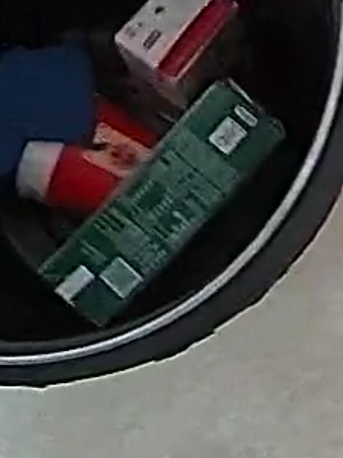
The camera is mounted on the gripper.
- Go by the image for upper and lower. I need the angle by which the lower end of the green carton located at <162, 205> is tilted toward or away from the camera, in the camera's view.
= 17° away from the camera.
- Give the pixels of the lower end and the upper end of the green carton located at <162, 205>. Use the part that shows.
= <66, 304> and <257, 102>
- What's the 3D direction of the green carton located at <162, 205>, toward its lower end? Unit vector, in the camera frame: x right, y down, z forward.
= [-0.64, 0.71, 0.30]
